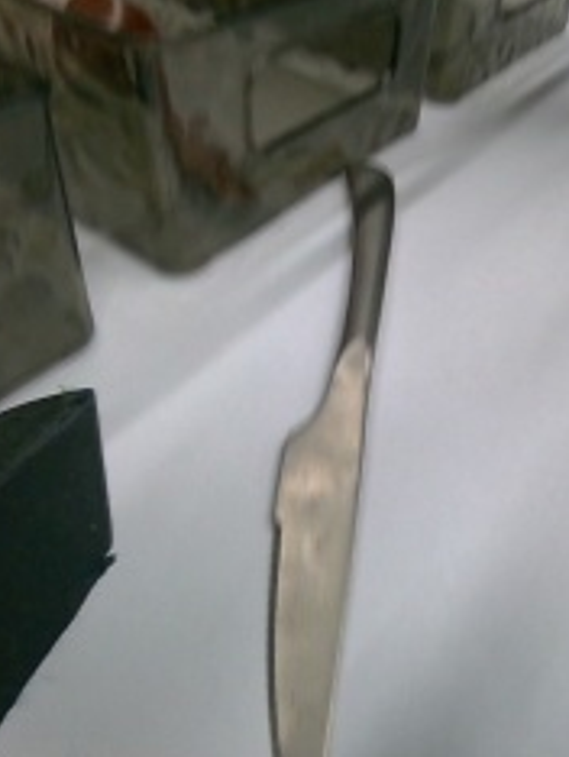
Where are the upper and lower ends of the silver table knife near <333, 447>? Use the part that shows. <387, 166> and <274, 755>
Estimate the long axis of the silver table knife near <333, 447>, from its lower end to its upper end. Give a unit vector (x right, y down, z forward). (0.20, -0.74, 0.64)
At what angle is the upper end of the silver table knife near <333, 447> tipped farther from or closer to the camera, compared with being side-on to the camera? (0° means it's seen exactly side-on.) 43° farther
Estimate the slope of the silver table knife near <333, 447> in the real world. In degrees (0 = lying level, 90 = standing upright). 1°
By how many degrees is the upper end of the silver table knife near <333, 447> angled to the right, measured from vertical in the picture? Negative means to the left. 11
